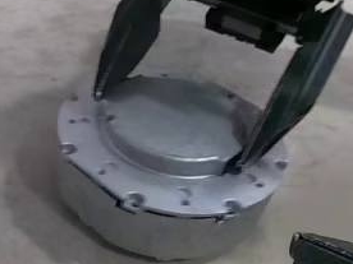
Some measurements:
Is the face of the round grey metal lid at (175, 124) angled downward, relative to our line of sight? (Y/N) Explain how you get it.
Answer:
Normal (right, down, forward): (0.17, -0.80, -0.58)
Result: N
